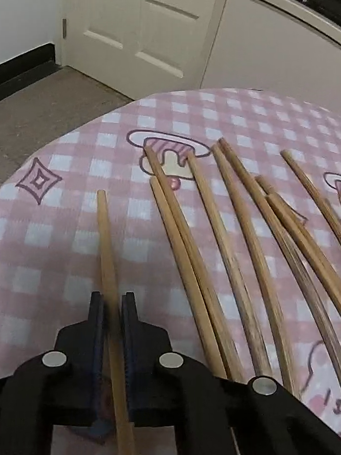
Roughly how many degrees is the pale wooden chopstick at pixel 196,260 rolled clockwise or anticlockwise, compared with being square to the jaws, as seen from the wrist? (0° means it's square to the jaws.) 20 deg anticlockwise
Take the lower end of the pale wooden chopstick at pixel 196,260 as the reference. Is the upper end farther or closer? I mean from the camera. Farther
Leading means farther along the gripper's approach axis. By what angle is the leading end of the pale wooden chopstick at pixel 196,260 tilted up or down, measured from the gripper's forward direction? 47 deg up
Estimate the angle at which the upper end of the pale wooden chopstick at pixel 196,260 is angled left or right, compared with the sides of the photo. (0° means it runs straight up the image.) 21 deg left
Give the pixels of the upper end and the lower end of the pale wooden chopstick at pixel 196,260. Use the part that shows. 147,145 and 237,377
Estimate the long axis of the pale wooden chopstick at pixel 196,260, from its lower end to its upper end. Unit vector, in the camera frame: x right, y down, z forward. x=-0.34, y=-0.85, z=0.40
